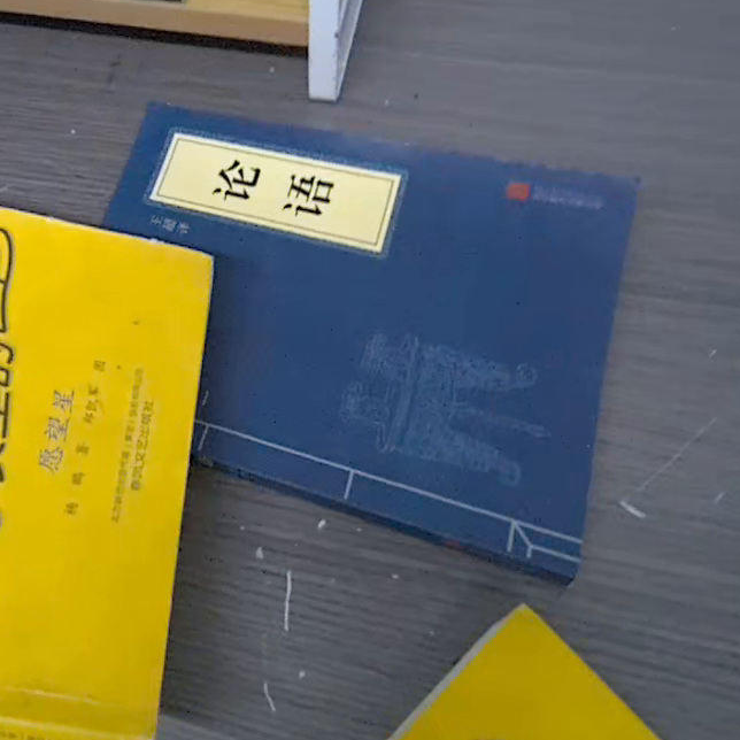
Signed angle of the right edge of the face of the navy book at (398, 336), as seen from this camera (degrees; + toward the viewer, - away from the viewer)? -4
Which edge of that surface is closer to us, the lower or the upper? lower
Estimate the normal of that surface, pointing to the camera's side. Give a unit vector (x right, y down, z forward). [0.04, -0.40, -0.92]
